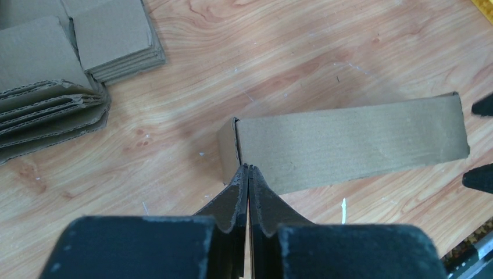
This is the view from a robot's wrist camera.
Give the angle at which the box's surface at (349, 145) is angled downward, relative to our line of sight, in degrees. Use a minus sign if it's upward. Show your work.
Normal (right, down, forward): [0.20, -0.11, -0.97]
Result: -6
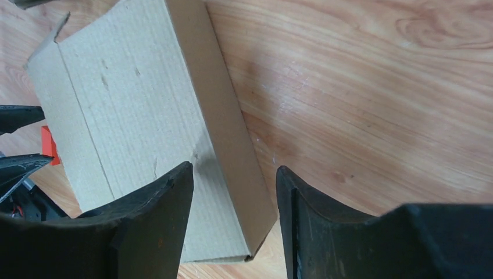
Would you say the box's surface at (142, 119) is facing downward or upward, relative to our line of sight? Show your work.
Normal (right, down, forward): [-0.33, 0.19, -0.93]
Result: Down
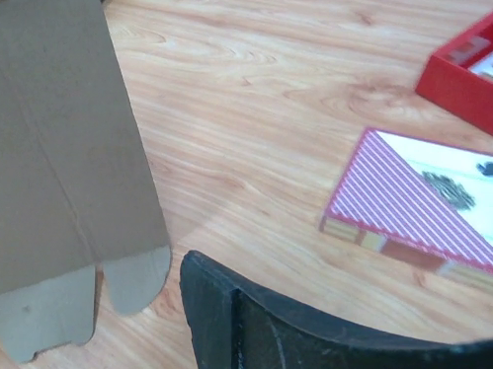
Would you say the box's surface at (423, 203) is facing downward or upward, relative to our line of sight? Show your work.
Normal (right, down, forward): [-0.04, -0.50, -0.86]
Result: Up
